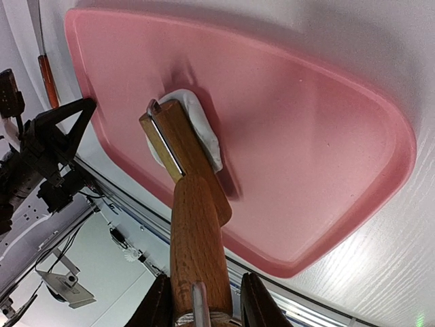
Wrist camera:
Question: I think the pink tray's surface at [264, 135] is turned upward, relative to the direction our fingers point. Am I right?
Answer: no

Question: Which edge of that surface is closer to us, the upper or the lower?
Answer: upper

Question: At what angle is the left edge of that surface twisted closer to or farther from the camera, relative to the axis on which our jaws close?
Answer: 37 degrees farther

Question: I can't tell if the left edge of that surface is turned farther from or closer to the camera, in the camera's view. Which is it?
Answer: farther

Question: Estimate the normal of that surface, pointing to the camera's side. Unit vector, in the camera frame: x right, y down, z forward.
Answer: [-0.58, 0.59, -0.56]

